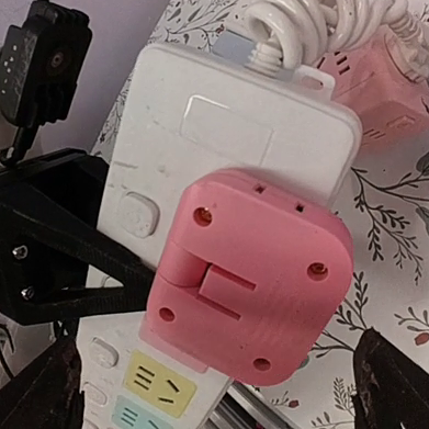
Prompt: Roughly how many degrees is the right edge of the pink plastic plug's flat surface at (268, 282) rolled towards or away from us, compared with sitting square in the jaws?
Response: Towards us by 22 degrees.

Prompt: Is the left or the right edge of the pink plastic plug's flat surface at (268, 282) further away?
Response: The left edge.

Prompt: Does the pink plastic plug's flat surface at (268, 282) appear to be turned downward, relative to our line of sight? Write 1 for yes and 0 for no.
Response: 1

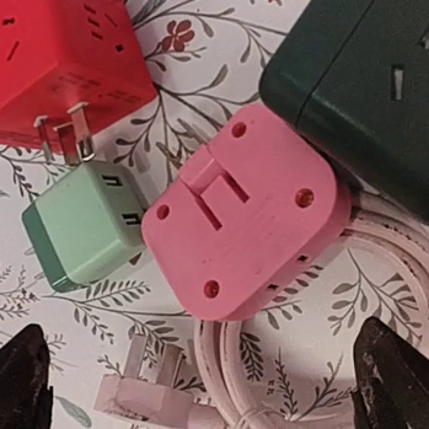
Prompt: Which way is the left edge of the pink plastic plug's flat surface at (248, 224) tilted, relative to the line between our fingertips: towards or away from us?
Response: Away from us.

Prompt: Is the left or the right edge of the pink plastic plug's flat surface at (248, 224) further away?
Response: The left edge.

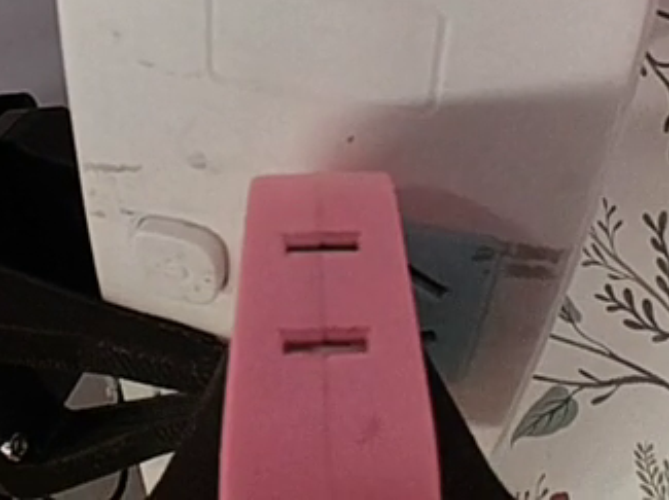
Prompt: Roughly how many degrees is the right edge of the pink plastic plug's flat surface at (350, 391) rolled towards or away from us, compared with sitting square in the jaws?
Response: Away from us by 3 degrees.

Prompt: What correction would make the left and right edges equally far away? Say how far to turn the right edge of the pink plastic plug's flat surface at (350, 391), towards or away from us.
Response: Turn it towards us by 4 degrees.

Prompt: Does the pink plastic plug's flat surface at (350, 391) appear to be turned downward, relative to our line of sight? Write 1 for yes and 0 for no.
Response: 0

